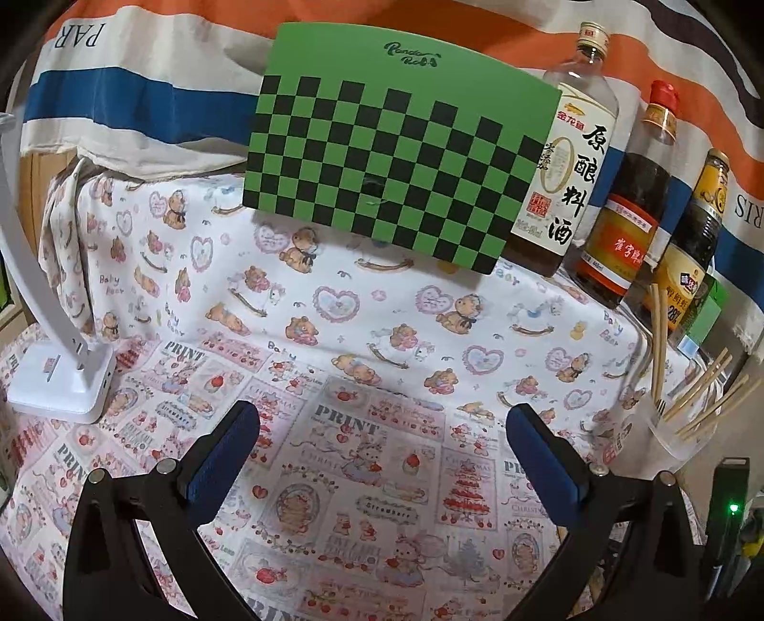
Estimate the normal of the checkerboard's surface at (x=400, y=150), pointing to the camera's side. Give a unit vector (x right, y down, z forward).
(-0.13, 0.53, -0.83)
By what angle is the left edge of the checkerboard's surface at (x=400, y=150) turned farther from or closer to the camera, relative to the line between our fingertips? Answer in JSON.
{"direction": "farther", "degrees": 8}
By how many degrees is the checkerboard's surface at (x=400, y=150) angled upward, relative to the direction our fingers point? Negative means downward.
-19
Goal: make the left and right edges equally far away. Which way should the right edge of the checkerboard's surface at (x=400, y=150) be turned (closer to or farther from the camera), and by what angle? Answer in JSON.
{"turn": "farther", "degrees": 4}
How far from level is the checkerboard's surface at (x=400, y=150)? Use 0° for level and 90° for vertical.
86°.
